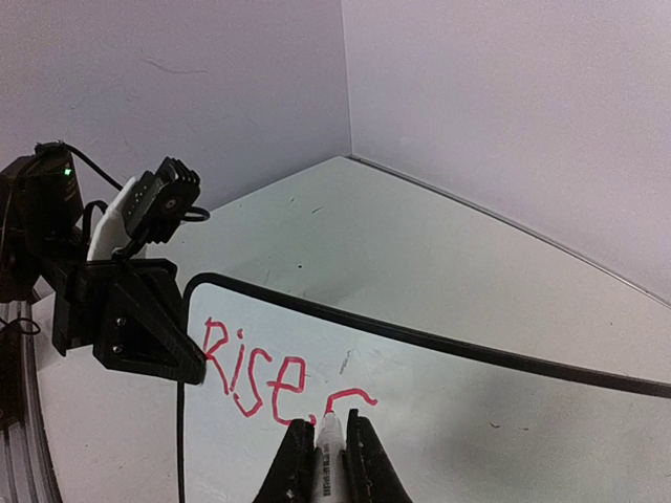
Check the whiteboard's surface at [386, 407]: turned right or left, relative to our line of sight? Left.
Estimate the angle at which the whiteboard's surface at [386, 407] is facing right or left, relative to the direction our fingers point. Left by 26°.
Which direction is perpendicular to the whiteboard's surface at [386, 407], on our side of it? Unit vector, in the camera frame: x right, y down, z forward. (-0.39, 0.00, -0.92)
